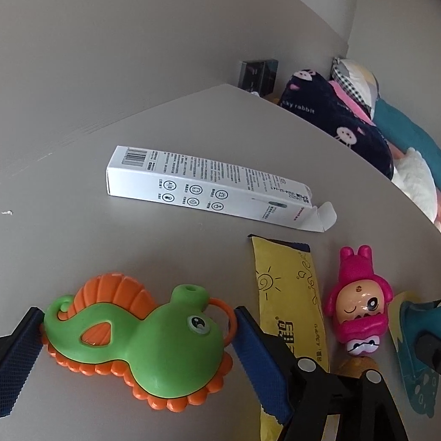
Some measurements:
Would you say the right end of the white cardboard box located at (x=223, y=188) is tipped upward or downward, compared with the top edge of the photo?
down
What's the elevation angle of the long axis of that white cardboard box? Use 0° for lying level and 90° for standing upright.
0°
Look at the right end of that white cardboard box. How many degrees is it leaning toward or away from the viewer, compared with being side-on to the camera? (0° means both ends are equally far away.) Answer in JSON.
{"direction": "away", "degrees": 11}
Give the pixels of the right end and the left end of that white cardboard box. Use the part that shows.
(x=335, y=219) and (x=107, y=167)
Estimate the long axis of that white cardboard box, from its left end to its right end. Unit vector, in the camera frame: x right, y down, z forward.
(0.96, 0.20, 0.17)
